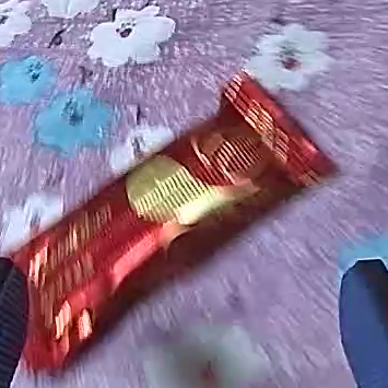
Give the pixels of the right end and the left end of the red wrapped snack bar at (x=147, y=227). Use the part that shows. (x=290, y=112) and (x=2, y=339)
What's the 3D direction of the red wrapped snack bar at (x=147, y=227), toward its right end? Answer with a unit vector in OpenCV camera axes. x=0.78, y=-0.62, z=-0.09
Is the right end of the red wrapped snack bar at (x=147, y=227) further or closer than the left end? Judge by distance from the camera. closer
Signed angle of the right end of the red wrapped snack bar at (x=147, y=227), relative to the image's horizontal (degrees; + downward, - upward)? -38
